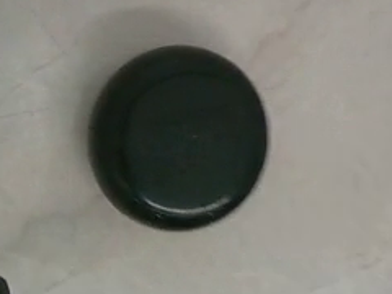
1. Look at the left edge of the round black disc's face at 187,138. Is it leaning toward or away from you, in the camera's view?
toward
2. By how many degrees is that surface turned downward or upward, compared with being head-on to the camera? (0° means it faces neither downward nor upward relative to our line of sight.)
2 deg down
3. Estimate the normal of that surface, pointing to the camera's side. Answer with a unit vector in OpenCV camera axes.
[0.34, 0.04, -0.94]
